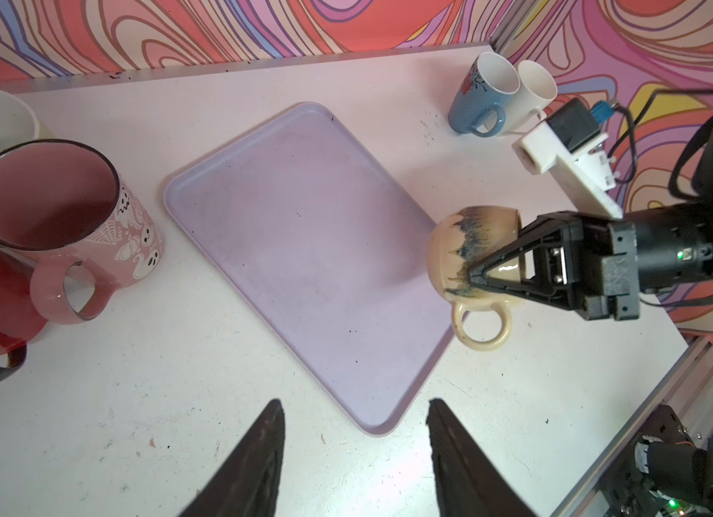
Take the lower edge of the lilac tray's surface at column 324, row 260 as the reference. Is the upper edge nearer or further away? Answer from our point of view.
further away
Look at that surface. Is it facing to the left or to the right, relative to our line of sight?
right
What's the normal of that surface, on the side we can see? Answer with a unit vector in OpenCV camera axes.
[0.29, -0.33, -0.90]
